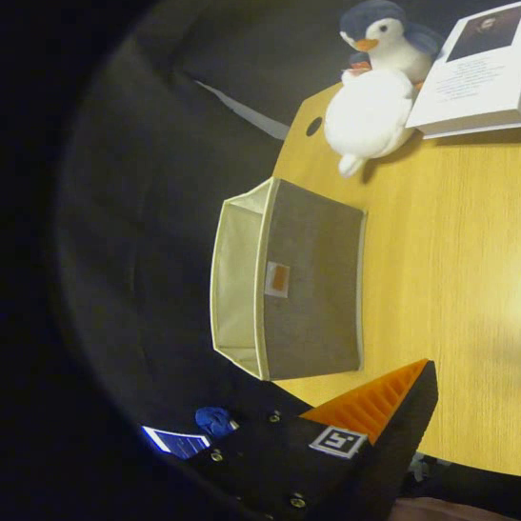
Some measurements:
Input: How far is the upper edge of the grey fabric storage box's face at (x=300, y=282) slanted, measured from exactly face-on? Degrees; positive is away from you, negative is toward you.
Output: 0
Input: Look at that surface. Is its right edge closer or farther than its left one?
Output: Farther.
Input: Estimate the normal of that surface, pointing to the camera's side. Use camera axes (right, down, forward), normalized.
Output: x=0.47, y=-0.05, z=-0.88
